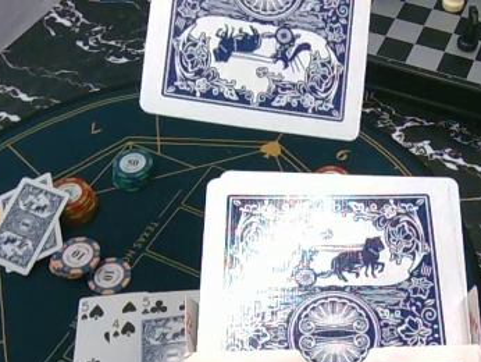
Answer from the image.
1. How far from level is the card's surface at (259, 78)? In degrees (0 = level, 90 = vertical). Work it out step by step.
Normal (right, down, forward): (-0.04, -0.31, -0.95)
Up: (-0.12, -0.68, -0.73)
Result: 25°
